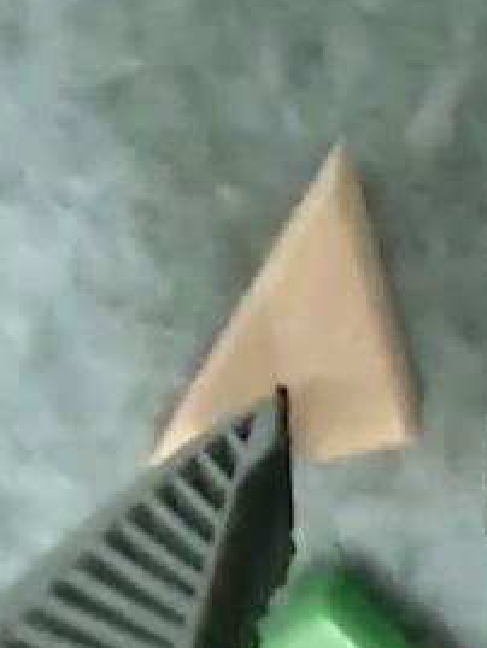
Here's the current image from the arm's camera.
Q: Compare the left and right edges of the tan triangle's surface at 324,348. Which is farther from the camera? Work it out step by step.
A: Normal (right, down, forward): (-0.31, 0.29, -0.90)
Result: left
